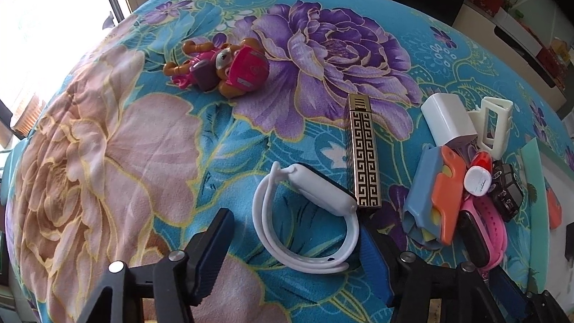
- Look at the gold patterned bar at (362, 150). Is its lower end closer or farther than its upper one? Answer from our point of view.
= closer
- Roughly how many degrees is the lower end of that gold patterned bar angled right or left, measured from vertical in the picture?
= right by 4 deg
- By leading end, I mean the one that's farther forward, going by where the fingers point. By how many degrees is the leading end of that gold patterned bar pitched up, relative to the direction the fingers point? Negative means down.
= 46
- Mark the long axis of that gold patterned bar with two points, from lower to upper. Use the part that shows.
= (364, 208) and (355, 93)
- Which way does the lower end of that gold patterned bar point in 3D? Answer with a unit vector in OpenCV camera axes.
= x=-0.10, y=0.89, z=-0.44
